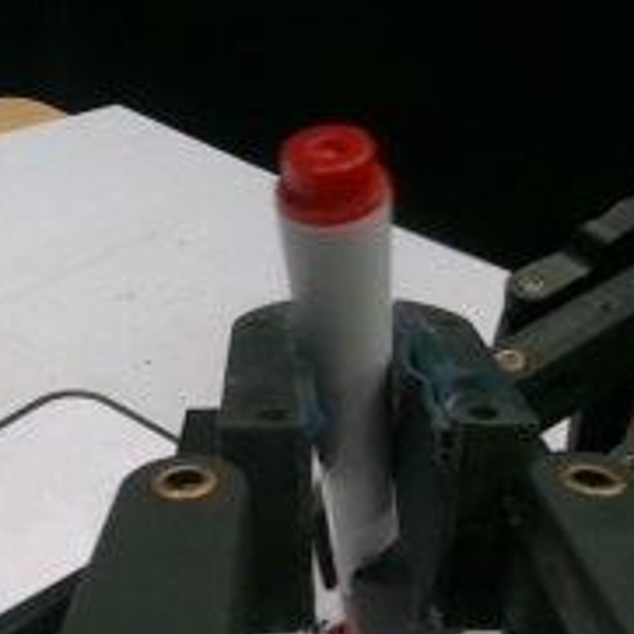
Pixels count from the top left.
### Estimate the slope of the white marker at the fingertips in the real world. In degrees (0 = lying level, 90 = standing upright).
69°.

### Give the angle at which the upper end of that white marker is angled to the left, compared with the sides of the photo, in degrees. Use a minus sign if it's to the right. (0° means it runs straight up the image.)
5

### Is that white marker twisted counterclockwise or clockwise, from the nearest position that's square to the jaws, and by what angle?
Counterclockwise by 6°.

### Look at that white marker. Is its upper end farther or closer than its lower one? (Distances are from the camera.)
Closer.

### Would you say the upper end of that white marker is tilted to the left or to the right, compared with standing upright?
To the left.

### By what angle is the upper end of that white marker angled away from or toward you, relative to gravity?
Toward me by 1°.

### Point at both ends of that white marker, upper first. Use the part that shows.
(328, 126) and (367, 585)

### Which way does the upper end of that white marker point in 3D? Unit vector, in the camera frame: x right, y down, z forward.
[-0.10, -0.91, -0.40]

